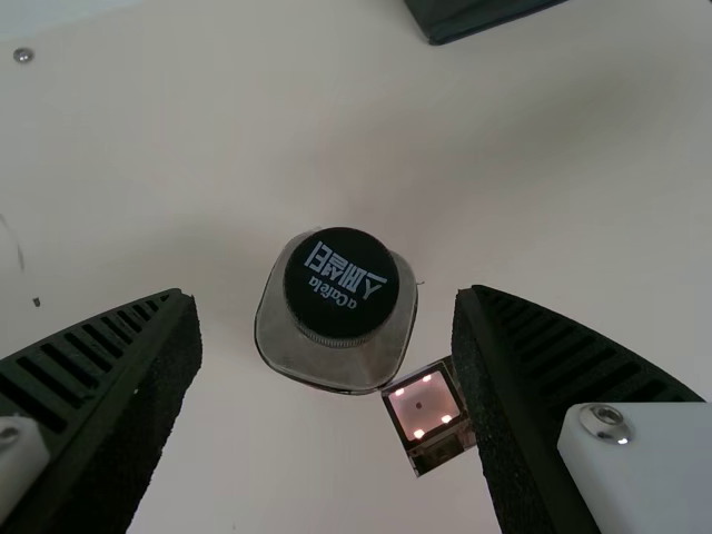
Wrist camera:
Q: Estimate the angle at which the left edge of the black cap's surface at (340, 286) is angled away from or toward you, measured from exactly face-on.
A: toward by 2 deg
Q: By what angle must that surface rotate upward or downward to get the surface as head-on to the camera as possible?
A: turn it down by 11 deg
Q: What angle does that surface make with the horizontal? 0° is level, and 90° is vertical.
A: 2 deg
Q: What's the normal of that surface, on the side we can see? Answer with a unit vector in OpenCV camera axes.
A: [0.06, -0.24, -0.97]
